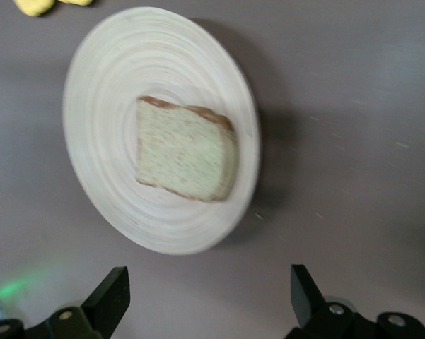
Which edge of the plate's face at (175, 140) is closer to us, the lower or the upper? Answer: the upper edge
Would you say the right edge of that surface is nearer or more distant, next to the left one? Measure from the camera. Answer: nearer
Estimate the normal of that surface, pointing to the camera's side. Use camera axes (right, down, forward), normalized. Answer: x=-0.54, y=0.20, z=-0.82
